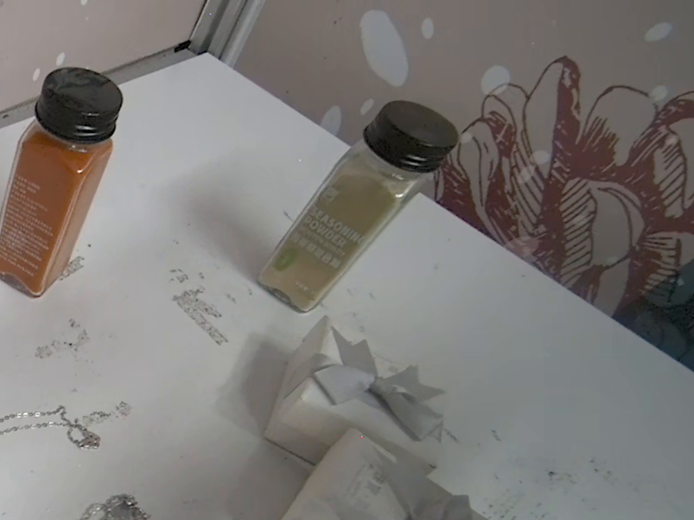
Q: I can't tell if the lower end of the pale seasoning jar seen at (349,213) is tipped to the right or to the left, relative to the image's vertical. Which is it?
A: to the left
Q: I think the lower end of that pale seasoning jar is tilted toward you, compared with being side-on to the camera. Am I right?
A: no
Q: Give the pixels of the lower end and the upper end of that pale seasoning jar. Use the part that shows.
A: (279,299) and (434,110)
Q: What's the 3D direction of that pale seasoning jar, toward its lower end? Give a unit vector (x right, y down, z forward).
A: x=-0.56, y=0.73, z=0.39
